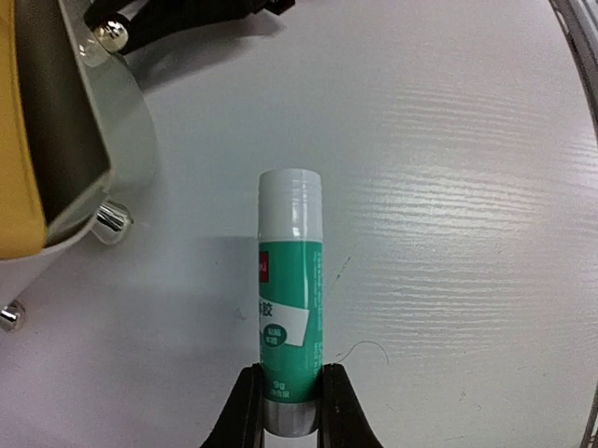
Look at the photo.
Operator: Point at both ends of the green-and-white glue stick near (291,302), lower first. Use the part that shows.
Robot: (292,436) and (289,169)
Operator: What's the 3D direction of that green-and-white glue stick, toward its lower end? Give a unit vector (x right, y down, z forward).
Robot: x=0.02, y=1.00, z=-0.09
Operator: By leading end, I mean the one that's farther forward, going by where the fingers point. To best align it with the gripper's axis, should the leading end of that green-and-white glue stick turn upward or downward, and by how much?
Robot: Turn it 58° down
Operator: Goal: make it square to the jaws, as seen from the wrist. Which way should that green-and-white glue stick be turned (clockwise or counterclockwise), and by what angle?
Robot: Turn it 1° CW
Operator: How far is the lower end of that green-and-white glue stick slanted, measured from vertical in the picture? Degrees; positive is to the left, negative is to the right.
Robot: -1
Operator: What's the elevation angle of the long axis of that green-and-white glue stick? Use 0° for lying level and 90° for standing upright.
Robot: 2°
